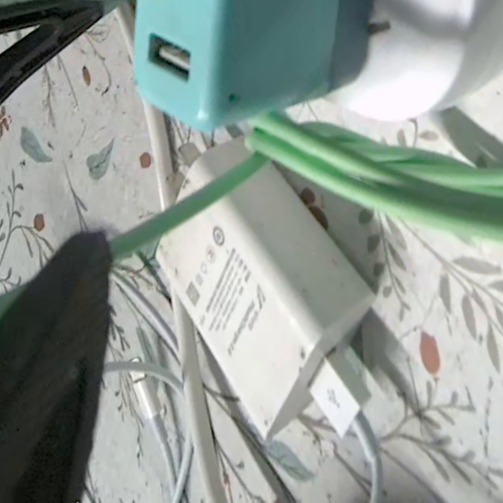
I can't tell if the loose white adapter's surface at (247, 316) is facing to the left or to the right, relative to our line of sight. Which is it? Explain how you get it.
Normal (right, down, forward): x=-0.72, y=0.32, z=-0.61
Result: To the left

